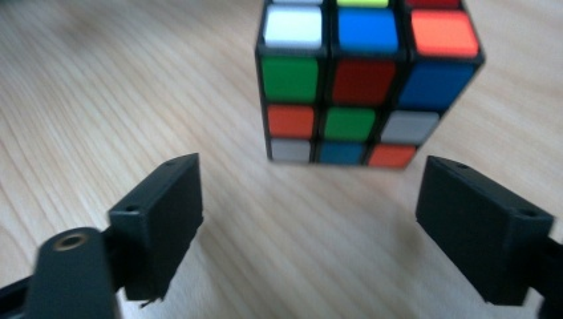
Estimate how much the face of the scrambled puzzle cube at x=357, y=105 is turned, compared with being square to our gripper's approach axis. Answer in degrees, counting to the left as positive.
6
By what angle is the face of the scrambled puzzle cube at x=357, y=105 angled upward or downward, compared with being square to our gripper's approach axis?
43 degrees downward.
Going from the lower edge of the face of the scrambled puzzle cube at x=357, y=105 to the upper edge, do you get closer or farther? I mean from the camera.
Closer.
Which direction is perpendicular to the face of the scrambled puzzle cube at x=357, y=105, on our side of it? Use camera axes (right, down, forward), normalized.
(-0.08, 0.87, -0.49)
